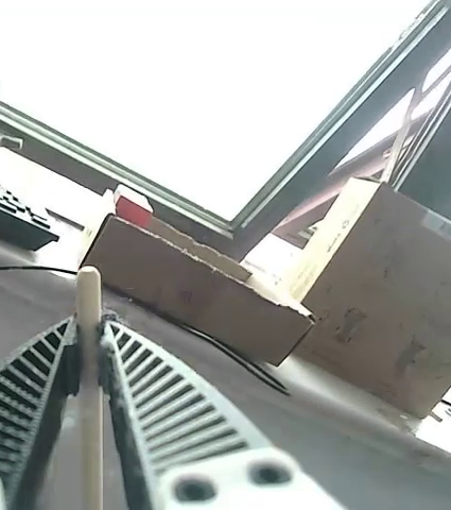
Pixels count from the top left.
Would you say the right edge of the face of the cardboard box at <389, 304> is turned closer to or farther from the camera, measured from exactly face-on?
Farther
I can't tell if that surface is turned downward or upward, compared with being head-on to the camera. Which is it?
Down
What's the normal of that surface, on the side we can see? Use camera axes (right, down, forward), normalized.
(0.18, 0.21, -0.96)
